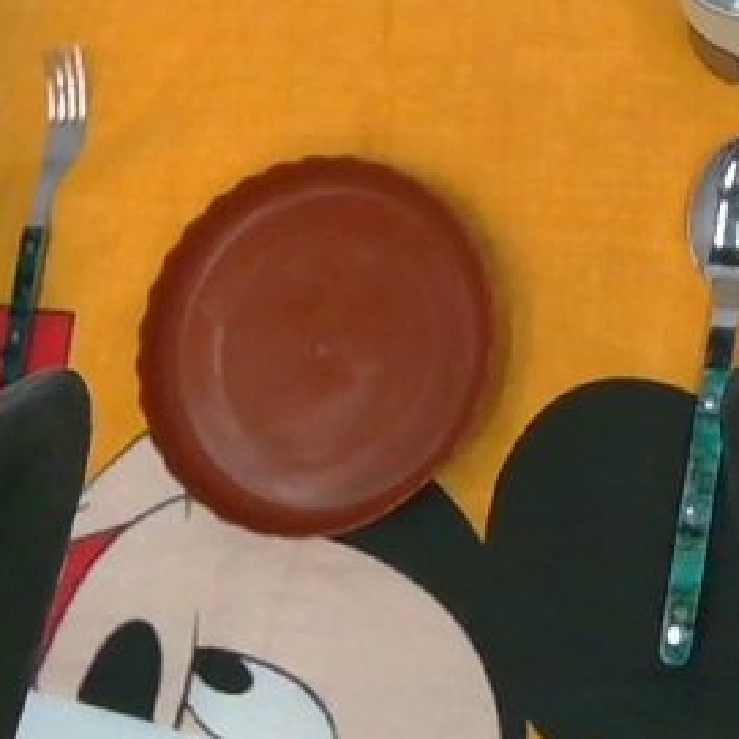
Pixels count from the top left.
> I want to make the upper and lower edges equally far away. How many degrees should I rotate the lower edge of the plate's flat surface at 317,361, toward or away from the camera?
Turn it away from the camera by 12°.
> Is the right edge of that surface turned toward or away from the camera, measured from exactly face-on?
Toward the camera.
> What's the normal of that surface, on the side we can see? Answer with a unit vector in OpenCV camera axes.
x=-0.36, y=-0.18, z=-0.92
